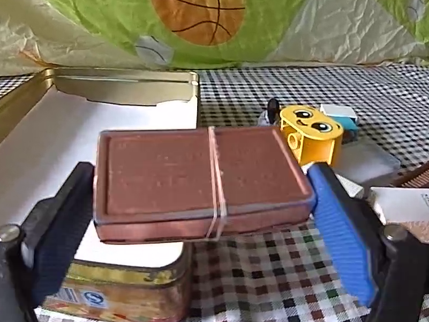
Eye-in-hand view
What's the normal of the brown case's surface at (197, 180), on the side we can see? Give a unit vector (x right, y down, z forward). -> (0.09, -0.68, -0.72)
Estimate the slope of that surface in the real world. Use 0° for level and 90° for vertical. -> 13 degrees
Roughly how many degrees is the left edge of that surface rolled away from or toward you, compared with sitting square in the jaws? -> toward me by 3 degrees
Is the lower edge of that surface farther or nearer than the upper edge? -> nearer
